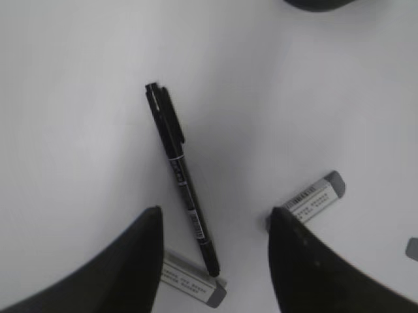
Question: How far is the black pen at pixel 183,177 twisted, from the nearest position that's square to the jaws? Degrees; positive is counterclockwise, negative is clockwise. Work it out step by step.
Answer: Ends: upper 153,83; lower 215,276
Axis, lower to upper (right, down, forward): (-0.27, -0.93, -0.26)
Fingers: (0.01, -0.39, 0.92)
Result: 16

